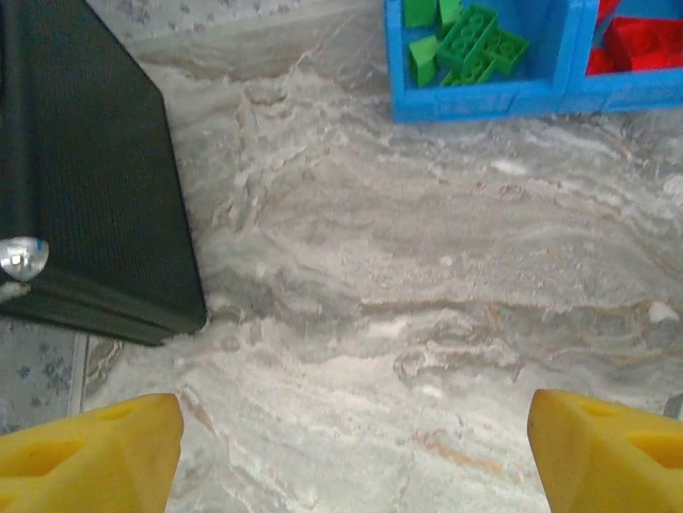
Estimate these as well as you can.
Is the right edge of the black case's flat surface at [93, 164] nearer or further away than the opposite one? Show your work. Normal (right, down, forward): x=0.94, y=-0.34, z=-0.04
Result: further away
